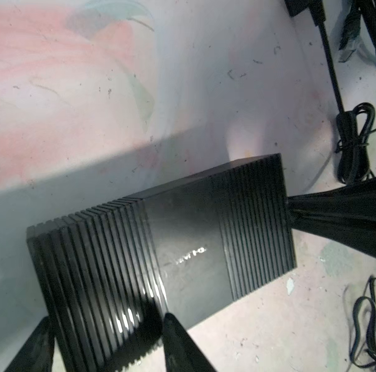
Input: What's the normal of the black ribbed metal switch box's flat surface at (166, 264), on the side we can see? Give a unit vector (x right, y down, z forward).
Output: (0.63, -0.08, -0.77)
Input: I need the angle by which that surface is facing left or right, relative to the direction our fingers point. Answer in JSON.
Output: {"direction": "right", "degrees": 19}
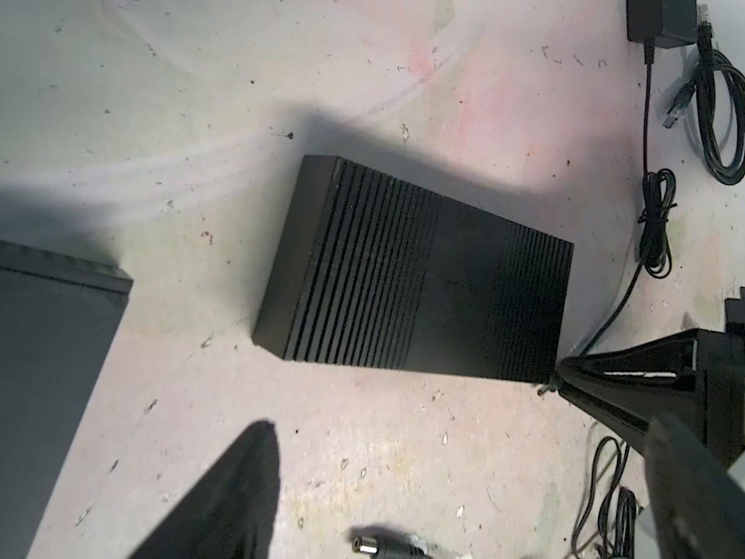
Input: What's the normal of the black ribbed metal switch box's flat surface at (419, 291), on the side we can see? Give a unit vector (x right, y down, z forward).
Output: (0.50, 0.16, -0.85)
